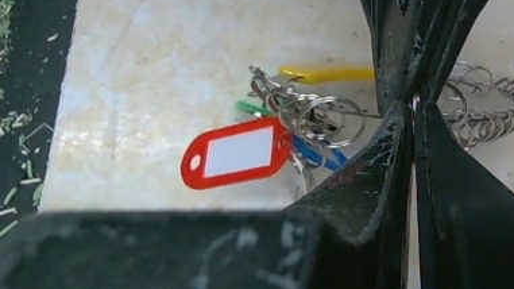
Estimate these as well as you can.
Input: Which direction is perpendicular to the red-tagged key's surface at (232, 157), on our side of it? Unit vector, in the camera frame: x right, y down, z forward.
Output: x=-0.66, y=-0.21, z=-0.72
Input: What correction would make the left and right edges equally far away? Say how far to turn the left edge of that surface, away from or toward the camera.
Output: Turn it 45° toward the camera.
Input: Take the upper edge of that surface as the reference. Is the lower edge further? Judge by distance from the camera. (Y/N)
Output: N
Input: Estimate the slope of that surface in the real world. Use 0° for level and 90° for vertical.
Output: 42°.
